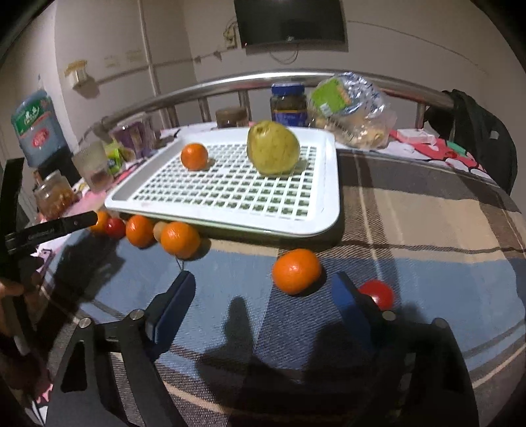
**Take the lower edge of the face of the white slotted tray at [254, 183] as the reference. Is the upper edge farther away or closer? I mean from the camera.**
farther away

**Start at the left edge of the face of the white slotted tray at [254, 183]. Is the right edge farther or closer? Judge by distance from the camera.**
closer

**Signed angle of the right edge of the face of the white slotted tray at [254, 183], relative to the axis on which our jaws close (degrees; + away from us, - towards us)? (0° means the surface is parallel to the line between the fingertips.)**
-7

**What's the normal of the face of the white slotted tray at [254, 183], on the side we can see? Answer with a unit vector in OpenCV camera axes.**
(-0.11, -0.75, -0.65)

